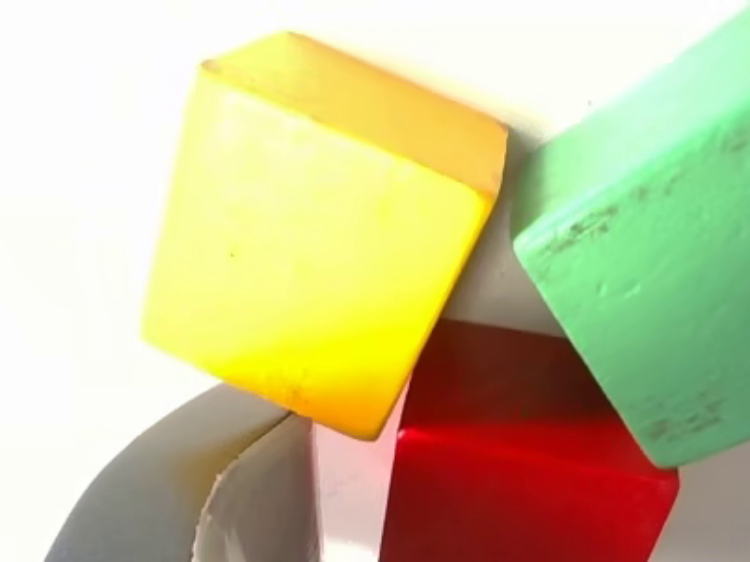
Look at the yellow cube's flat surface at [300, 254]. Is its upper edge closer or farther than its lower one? closer
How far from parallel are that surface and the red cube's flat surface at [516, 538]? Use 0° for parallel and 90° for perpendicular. 3 degrees
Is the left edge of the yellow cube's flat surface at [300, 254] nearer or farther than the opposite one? farther
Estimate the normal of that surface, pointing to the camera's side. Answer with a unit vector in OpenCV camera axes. (-0.17, 0.33, -0.93)
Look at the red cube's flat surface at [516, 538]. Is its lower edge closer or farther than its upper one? farther
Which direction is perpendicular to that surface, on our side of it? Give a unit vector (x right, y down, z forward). (-0.16, 0.28, -0.95)
